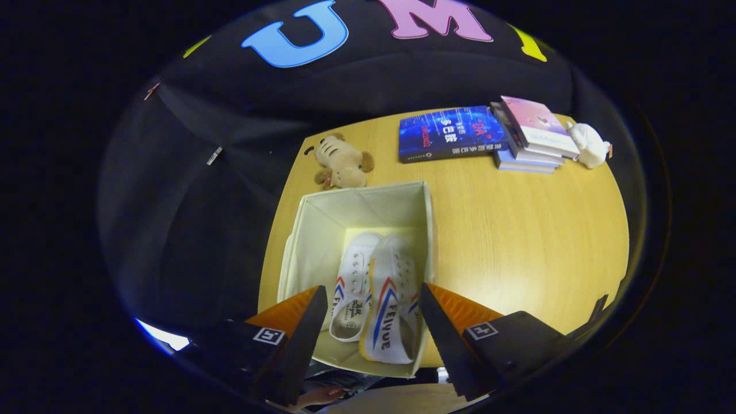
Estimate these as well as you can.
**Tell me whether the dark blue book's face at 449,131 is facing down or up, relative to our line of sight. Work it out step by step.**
Normal (right, down, forward): (-0.50, -0.41, -0.76)
Result: up

